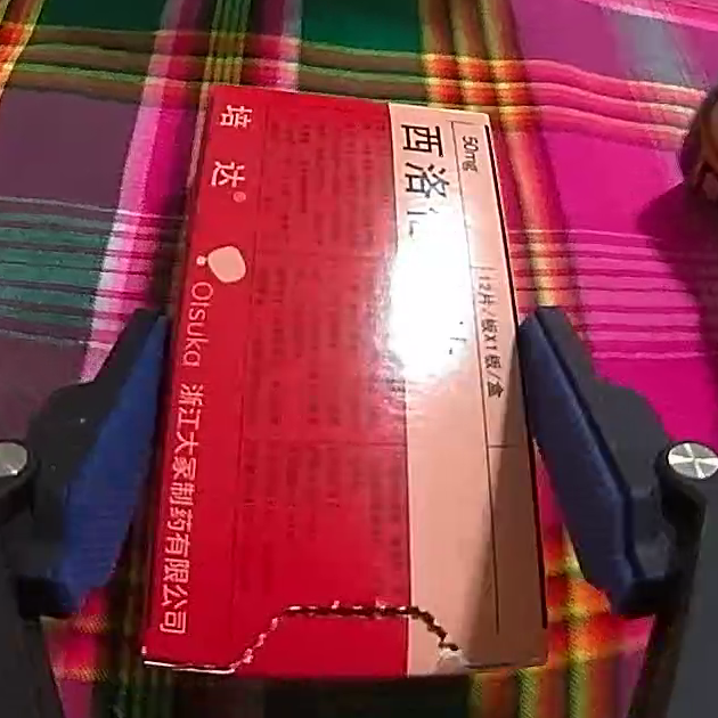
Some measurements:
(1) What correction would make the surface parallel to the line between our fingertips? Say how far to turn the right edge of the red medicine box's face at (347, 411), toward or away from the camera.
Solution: turn it toward the camera by 7 degrees
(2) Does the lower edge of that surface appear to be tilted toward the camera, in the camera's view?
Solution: yes
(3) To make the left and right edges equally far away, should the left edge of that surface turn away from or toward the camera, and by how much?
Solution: turn it away from the camera by 8 degrees
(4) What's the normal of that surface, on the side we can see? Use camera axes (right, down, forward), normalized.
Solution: x=0.15, y=-0.38, z=-0.91
